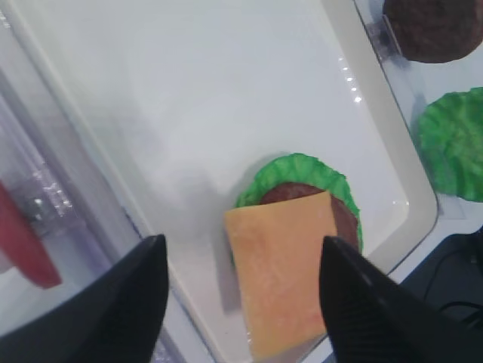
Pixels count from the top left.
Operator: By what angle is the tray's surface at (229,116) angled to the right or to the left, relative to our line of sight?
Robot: 26° right.
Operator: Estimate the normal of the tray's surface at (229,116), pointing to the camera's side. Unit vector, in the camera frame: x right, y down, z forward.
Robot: [0.45, -0.02, -0.89]
